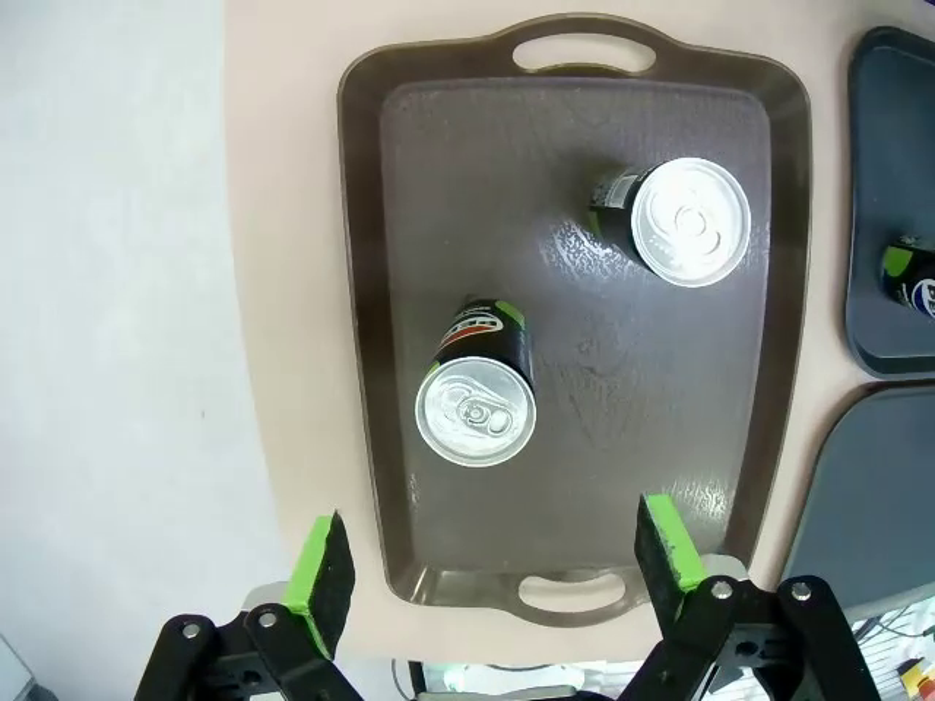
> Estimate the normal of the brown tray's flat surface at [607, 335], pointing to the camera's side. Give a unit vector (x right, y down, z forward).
(-0.08, 0.31, -0.95)
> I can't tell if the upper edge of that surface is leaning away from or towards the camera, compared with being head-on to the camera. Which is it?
Towards.
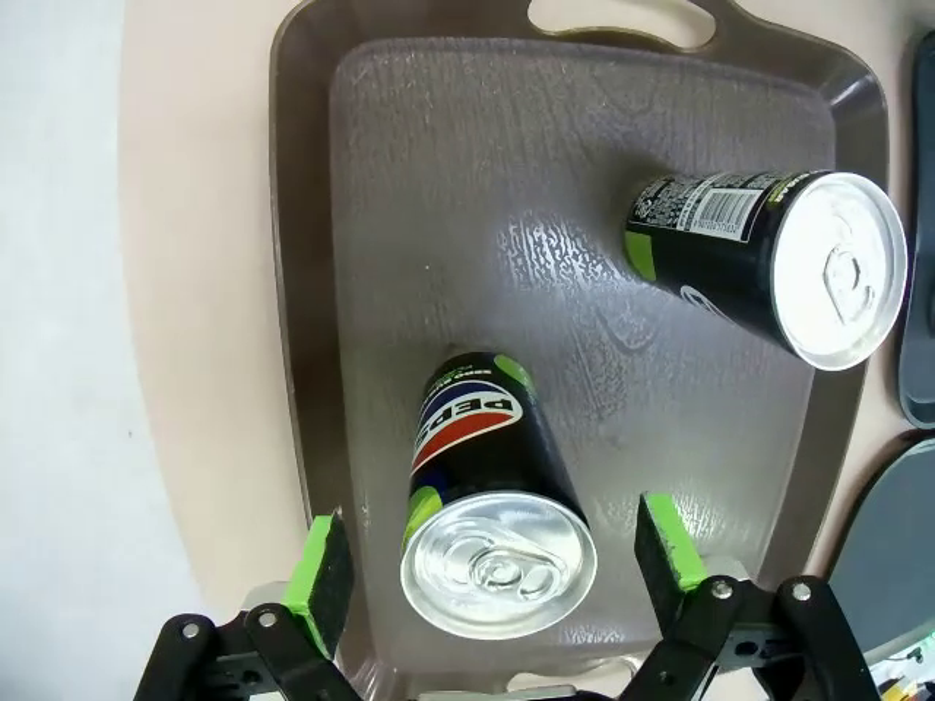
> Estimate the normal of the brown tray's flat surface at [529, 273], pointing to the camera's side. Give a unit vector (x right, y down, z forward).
(0.04, 0.30, -0.95)
